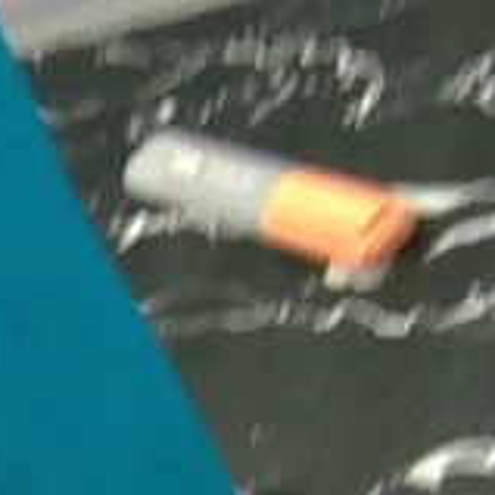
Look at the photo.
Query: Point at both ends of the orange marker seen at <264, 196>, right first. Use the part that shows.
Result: <405, 245> and <131, 151>
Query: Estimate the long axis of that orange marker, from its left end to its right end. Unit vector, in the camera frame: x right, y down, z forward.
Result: x=0.66, y=0.31, z=-0.69
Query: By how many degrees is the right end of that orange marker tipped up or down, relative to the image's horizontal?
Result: 19 degrees down
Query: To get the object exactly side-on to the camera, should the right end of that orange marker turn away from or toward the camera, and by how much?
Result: turn it 44 degrees away from the camera
